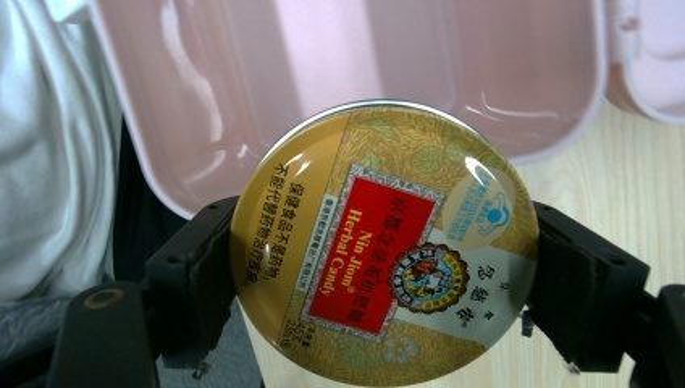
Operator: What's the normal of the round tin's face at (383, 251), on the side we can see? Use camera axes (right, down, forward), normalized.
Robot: (-0.03, 0.28, -0.96)
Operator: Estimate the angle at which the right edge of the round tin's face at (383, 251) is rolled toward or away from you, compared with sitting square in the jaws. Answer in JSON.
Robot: {"direction": "toward", "degrees": 2}
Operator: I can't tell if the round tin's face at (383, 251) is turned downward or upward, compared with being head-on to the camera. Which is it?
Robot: Down.
